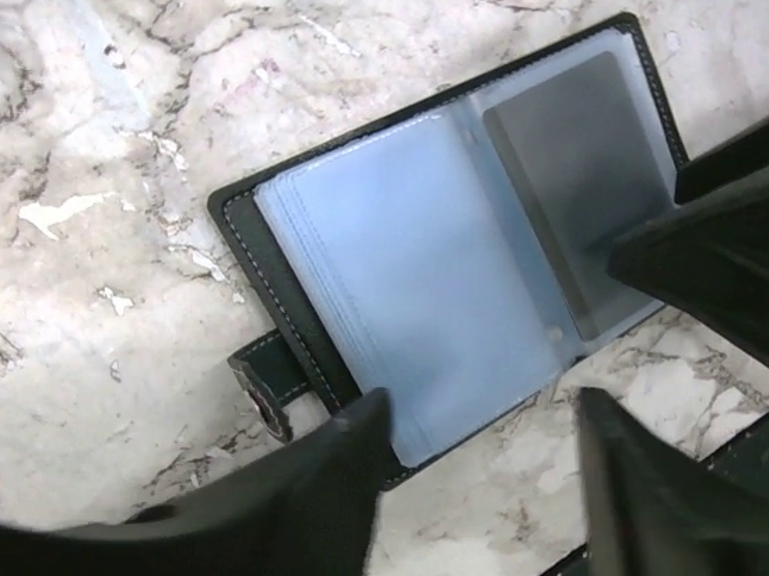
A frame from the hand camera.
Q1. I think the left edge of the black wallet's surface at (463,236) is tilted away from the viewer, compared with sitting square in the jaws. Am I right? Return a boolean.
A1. False

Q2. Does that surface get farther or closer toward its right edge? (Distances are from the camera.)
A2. Farther

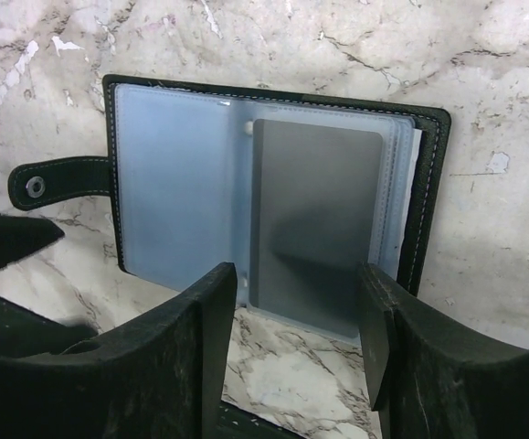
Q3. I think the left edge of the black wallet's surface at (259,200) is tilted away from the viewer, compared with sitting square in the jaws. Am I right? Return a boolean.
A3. True

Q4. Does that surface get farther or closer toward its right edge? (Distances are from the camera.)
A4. Closer

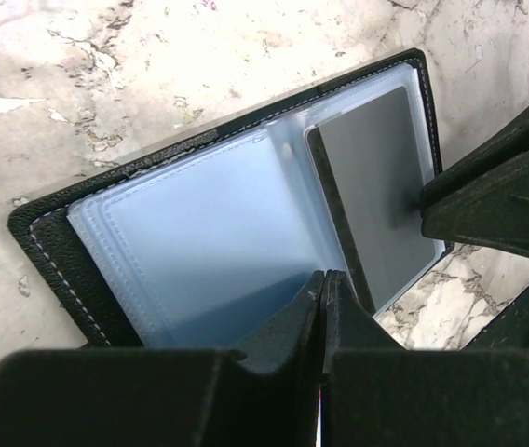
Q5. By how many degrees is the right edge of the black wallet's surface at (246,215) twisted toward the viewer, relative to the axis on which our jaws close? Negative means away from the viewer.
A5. -39

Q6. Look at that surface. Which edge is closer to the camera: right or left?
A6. The left edge

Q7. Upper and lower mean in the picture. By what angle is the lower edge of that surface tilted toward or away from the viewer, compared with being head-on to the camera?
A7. Away from the viewer by 5 deg

